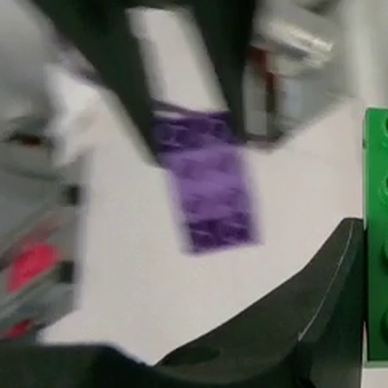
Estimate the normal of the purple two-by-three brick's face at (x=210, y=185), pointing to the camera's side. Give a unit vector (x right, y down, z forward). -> x=-0.23, y=0.16, z=-0.96
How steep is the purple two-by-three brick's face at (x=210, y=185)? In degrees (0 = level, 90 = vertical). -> 51 degrees
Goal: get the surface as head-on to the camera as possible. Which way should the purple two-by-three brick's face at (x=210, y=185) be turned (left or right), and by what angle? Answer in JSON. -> {"turn": "right", "degrees": 12}
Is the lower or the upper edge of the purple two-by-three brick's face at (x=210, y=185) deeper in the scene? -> the lower edge
